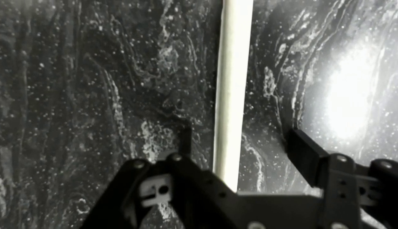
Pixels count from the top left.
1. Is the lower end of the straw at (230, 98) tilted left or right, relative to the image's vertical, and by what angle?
Left by 4°
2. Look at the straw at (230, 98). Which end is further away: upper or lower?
The lower end
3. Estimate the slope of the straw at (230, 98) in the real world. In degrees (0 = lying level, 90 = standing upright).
1°
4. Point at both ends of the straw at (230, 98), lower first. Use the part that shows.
(223, 190) and (238, 0)
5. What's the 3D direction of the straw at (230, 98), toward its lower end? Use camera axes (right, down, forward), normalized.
[-0.02, 0.94, 0.35]
